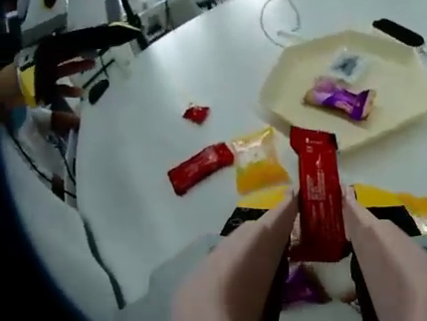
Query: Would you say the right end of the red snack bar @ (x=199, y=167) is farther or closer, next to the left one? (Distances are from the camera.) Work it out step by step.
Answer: Ends: right (x=229, y=148); left (x=170, y=184)
Axis, left to right (right, down, forward): (0.84, -0.52, -0.15)
Result: Closer
